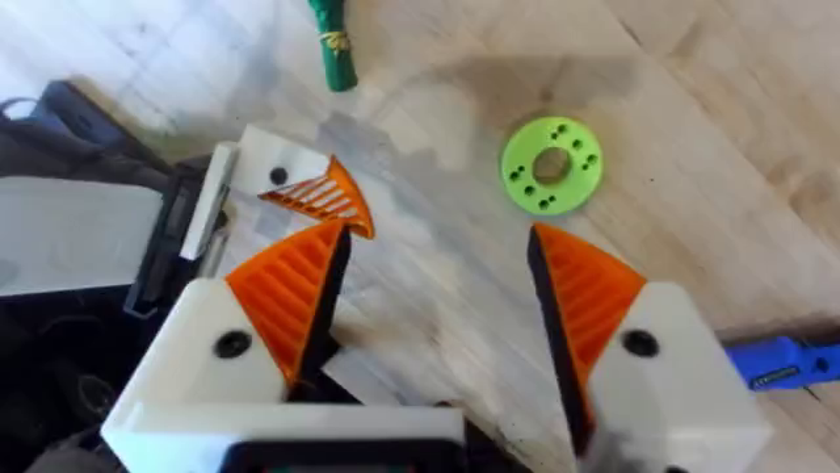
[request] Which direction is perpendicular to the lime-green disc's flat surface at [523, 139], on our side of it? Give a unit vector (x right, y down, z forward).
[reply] [-0.09, 0.31, -0.95]
